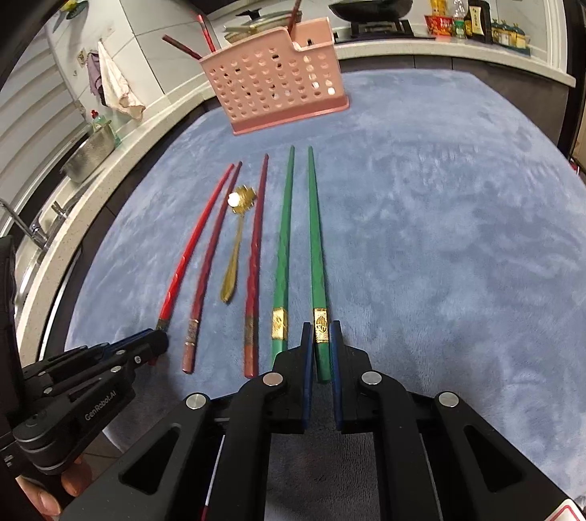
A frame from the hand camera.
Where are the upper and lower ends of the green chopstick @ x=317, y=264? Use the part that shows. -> x=310, y=146 and x=324, y=382
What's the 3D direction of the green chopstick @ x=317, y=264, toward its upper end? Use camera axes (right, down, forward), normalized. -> x=0.01, y=-0.78, z=0.62
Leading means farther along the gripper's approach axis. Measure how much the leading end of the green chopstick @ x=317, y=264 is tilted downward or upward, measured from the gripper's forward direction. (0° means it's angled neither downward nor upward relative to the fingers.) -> up by 39°
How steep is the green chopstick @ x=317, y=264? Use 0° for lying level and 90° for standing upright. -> 3°
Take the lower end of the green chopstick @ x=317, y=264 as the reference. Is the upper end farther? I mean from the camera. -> yes
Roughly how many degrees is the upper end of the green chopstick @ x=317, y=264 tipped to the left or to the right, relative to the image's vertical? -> left by 3°
